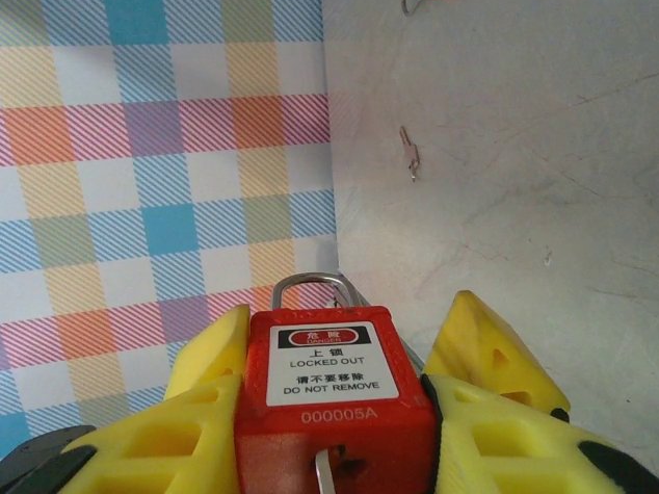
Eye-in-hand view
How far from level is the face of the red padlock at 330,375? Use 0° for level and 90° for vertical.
89°

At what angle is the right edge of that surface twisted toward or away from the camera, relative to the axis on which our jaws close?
0°

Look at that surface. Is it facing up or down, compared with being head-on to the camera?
up

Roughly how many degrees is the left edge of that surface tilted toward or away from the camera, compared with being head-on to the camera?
1° away

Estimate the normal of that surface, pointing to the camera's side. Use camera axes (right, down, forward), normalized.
(-0.01, -0.93, -0.37)

